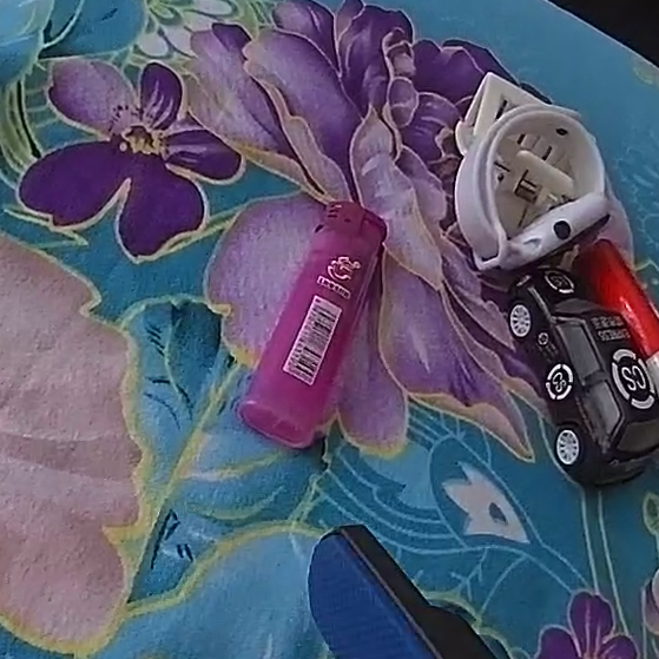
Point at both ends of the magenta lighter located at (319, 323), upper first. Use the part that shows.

(360, 206) and (273, 439)

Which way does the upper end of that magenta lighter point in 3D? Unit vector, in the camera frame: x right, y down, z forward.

(0.28, -0.74, 0.61)

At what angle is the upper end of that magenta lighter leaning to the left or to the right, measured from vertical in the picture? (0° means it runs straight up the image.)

21 degrees to the right

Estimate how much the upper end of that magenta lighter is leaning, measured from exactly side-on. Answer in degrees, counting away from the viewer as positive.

39

